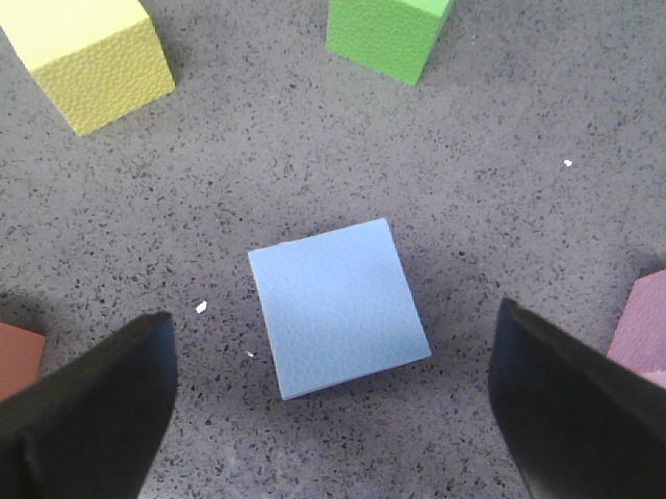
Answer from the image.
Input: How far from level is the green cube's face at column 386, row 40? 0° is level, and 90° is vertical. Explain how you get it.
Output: Normal (right, down, forward): [-0.40, 0.88, -0.27]
Up: [0.08, -0.29, -0.95]
Result: 88°.
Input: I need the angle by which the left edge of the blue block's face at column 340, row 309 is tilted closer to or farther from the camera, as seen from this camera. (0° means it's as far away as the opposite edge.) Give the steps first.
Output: Normal (right, down, forward): [0.08, -0.30, -0.95]
Result: 5° closer.
